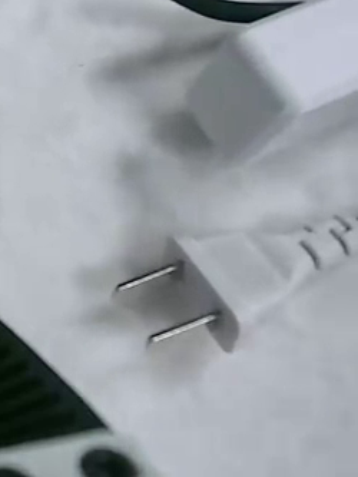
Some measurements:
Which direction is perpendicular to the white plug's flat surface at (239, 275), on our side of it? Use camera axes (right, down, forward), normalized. [0.40, -0.56, -0.73]
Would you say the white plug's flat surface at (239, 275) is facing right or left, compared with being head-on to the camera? right
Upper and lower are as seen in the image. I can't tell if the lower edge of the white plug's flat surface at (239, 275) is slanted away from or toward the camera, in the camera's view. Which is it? toward
